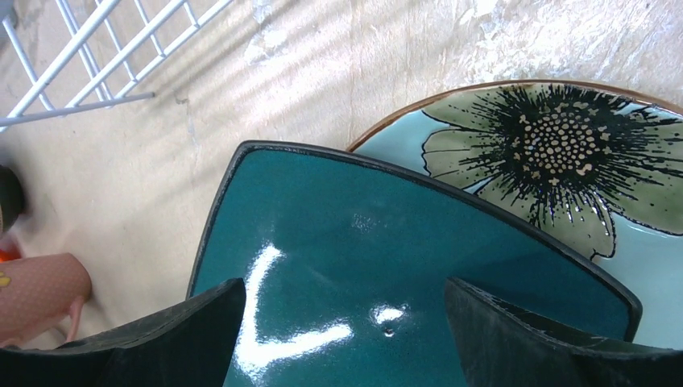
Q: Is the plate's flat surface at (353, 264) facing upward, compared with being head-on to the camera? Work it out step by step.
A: Normal (right, down, forward): [-0.30, 0.20, -0.93]
Result: nope
